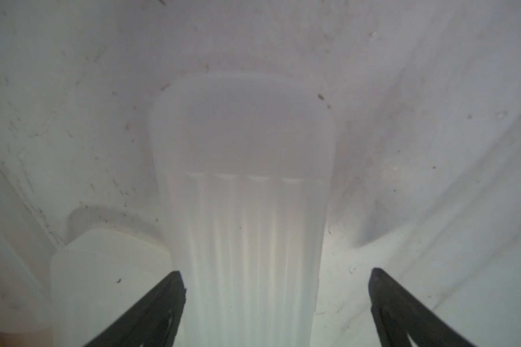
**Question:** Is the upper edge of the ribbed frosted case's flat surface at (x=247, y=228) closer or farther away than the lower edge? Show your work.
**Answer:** Normal (right, down, forward): [-0.14, 0.36, -0.92]
Result: closer

